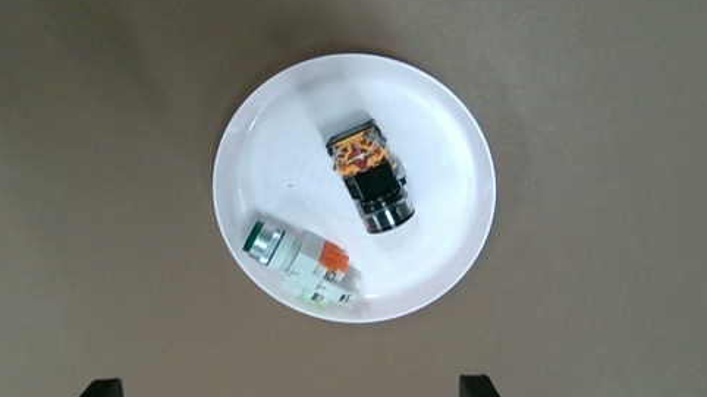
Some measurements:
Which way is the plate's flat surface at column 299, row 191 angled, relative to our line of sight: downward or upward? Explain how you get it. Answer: Normal (right, down, forward): x=-0.07, y=0.33, z=-0.94
Result: Down
